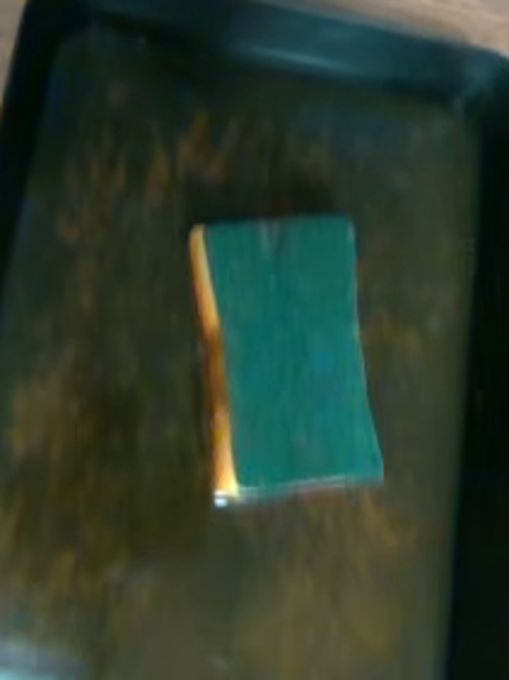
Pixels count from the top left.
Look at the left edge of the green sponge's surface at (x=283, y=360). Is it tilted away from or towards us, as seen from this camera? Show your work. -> Normal (right, down, forward): (0.20, -0.08, -0.98)
Result: Towards us
